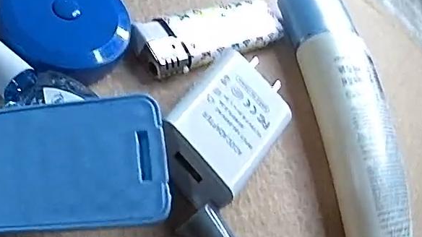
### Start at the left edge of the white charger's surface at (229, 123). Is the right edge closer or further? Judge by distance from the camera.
Further.

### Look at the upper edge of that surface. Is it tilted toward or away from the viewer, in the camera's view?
Away.

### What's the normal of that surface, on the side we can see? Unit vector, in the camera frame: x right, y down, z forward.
[0.47, -0.45, -0.76]

